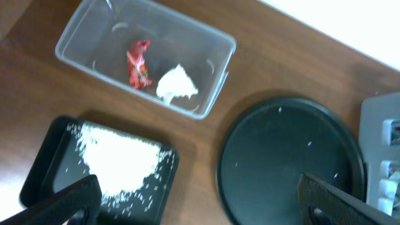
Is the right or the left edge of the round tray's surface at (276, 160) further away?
right
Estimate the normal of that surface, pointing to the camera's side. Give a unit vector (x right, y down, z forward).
x=0.11, y=-0.17, z=-0.98
